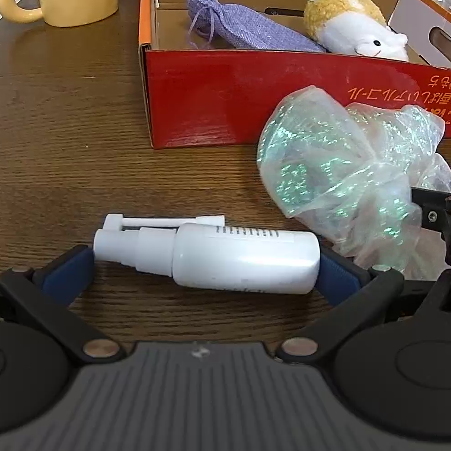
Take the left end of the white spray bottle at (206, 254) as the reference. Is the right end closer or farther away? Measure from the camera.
closer
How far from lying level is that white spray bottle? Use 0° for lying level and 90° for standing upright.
8 degrees
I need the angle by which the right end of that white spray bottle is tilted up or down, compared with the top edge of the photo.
8 degrees down
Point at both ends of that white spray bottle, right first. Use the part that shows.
(319, 266) and (94, 235)
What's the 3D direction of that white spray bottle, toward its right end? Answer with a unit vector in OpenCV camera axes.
x=0.99, y=0.12, z=-0.12
